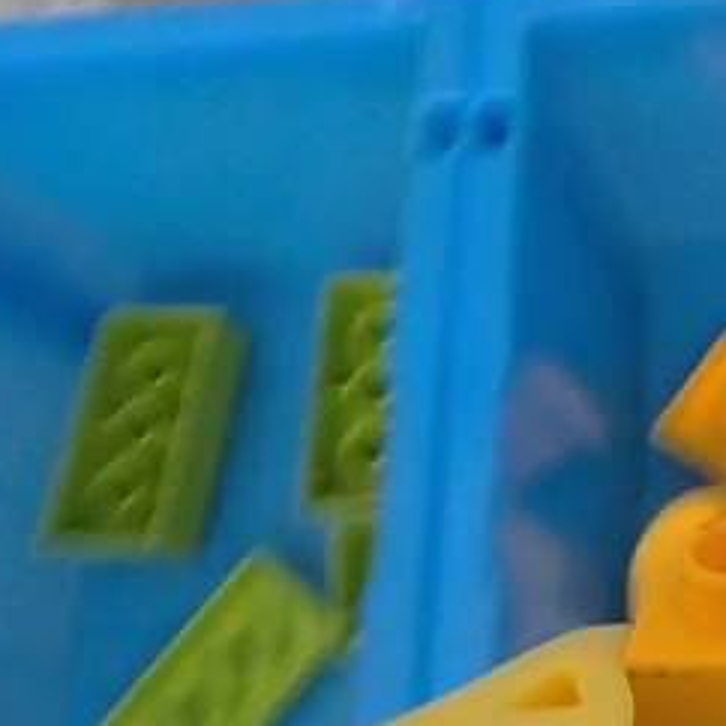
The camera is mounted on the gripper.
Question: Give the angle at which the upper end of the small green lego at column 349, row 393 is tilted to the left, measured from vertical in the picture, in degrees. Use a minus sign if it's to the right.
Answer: -5

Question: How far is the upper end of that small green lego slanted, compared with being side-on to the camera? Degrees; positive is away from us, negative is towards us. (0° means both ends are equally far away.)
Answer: 15

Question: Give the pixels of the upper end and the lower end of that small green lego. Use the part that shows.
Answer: column 361, row 272 and column 337, row 517

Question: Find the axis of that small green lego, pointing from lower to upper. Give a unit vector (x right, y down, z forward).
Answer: (0.07, -0.96, 0.28)

